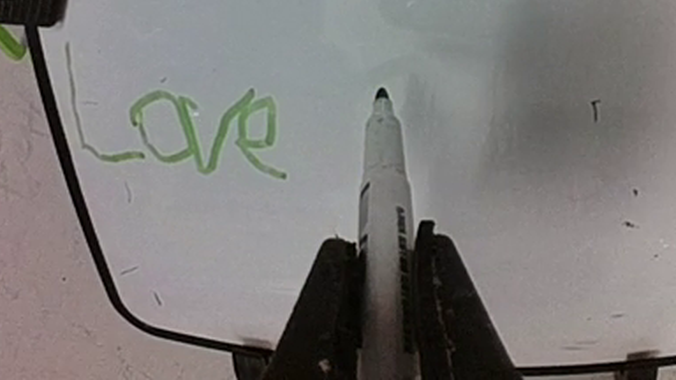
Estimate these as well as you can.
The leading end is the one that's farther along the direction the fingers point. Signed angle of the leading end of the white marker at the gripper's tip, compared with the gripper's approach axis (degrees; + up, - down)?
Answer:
-15
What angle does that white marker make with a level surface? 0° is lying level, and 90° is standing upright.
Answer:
37 degrees
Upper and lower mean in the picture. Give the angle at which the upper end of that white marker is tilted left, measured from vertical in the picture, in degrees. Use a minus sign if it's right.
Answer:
1
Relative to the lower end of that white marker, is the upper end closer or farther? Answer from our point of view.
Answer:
farther
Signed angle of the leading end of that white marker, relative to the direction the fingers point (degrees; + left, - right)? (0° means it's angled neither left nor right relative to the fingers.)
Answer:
1
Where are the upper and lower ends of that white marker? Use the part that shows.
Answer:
column 381, row 88 and column 388, row 379
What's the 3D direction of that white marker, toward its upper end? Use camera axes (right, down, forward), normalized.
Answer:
[0.06, -0.54, 0.84]
